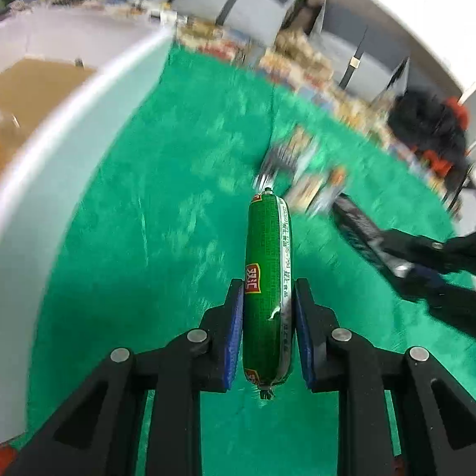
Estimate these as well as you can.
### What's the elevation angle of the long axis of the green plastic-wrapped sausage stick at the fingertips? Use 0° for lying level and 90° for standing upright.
7 degrees

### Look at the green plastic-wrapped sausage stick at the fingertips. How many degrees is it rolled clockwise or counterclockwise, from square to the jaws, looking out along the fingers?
1 degree clockwise

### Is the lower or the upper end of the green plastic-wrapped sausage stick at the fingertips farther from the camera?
the upper end

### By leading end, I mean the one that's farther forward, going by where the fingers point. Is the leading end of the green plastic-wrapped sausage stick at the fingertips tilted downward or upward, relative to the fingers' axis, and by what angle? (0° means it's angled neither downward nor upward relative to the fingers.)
46 degrees upward

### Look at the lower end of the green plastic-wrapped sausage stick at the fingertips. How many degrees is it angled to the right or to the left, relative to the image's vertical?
1 degree to the left

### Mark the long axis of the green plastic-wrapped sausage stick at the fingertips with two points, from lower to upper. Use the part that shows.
x=266, y=399 and x=268, y=171

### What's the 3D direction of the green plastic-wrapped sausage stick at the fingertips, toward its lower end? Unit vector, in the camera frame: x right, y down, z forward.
x=-0.06, y=0.90, z=-0.42

